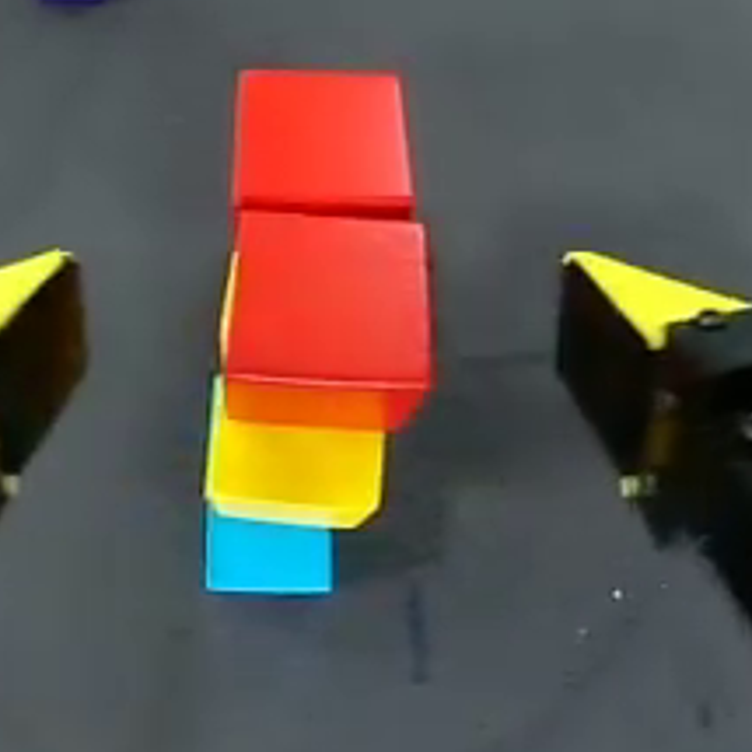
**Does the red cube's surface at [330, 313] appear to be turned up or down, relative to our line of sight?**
up

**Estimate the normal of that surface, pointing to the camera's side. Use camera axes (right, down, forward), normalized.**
x=0.06, y=-0.24, z=-0.97

